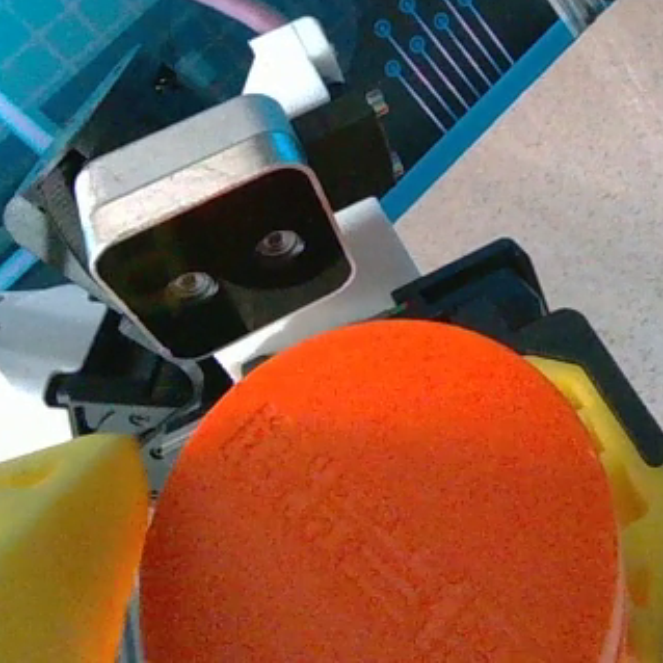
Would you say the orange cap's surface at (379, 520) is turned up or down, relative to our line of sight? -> up
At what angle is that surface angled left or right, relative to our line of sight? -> 12° left
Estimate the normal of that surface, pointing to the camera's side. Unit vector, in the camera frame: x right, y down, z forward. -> [-0.24, -0.51, -0.82]
